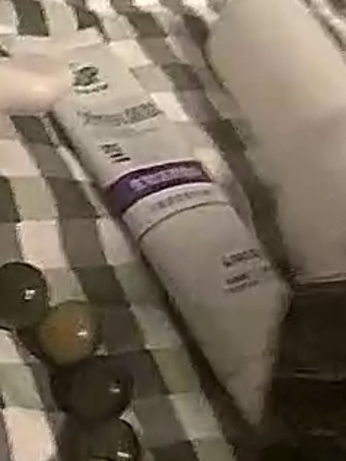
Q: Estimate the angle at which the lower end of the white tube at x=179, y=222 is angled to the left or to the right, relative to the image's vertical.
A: 31° right
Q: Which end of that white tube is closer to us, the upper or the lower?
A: lower
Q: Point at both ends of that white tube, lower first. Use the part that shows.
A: x=278, y=407 and x=64, y=45
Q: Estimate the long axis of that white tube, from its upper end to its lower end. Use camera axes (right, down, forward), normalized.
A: [0.46, 0.74, -0.49]
